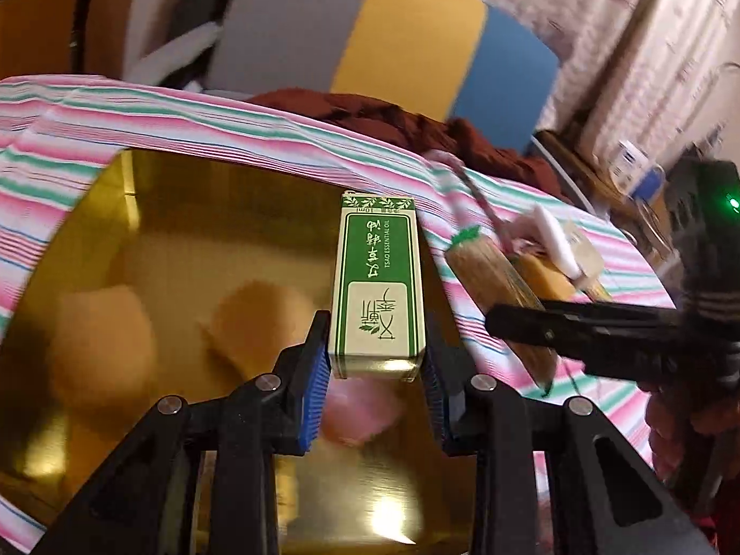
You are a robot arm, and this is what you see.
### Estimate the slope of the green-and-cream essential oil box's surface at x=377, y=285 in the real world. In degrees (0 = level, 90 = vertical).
23 deg

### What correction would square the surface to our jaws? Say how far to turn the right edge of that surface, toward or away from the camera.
turn it 1 deg away from the camera

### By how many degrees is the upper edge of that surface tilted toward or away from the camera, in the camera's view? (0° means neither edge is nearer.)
31 deg away from the camera

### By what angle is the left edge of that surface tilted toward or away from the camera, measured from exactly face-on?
1 deg toward the camera

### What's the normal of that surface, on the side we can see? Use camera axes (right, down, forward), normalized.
x=-0.01, y=-0.54, z=-0.84

